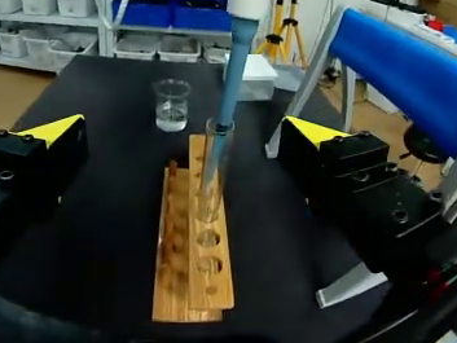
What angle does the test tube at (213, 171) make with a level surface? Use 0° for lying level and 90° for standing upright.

89°

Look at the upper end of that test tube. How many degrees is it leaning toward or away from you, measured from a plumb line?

0°

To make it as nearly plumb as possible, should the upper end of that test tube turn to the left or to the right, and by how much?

0°

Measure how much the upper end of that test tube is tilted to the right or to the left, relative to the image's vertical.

right by 10°

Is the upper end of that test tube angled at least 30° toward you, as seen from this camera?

yep

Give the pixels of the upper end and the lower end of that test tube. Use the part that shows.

(221, 120) and (204, 221)

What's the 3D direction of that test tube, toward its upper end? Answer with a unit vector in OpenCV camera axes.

(0.13, -0.69, -0.72)

